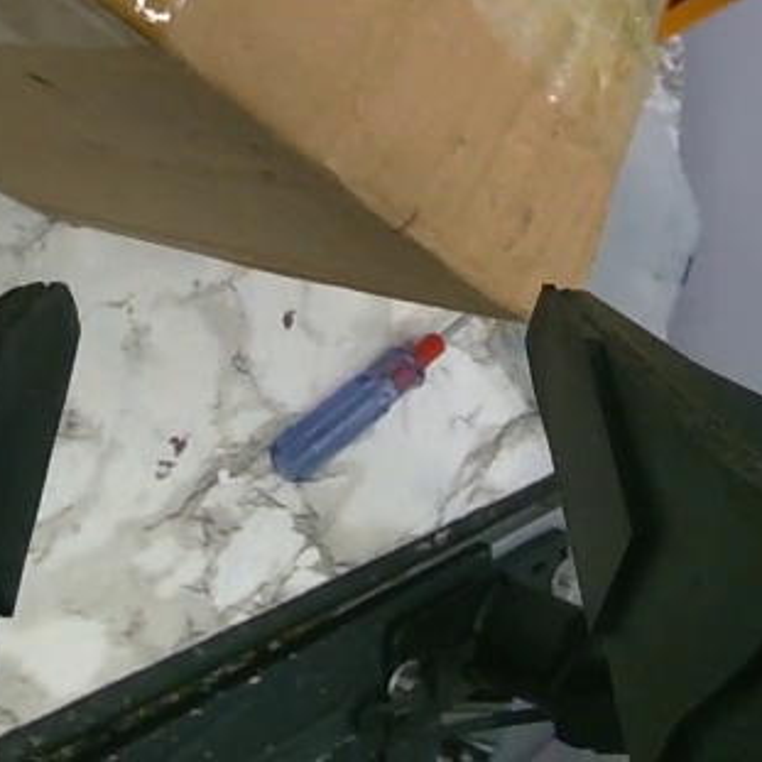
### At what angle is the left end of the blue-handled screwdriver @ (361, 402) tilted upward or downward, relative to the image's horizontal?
39° downward

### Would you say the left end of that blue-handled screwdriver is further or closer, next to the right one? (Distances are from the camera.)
closer

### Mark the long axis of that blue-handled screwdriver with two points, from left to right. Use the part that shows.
(276, 471) and (443, 335)

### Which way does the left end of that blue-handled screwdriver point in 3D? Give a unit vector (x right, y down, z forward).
(-0.64, 0.51, -0.58)

